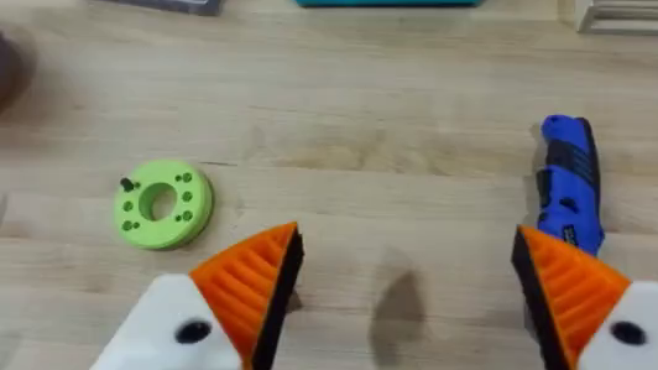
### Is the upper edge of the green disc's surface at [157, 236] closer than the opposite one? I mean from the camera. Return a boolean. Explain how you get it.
Normal (right, down, forward): (-0.22, -0.33, -0.92)
Result: false

